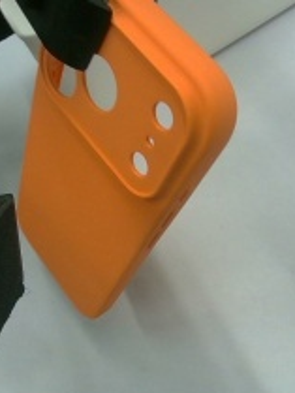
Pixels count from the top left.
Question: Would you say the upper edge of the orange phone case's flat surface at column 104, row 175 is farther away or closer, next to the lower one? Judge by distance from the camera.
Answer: closer

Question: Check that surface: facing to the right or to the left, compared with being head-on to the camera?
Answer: left

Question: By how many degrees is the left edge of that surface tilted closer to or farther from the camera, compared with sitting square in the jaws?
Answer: farther by 44 degrees

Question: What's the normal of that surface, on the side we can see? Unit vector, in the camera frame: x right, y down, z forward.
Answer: (-0.69, 0.37, -0.62)

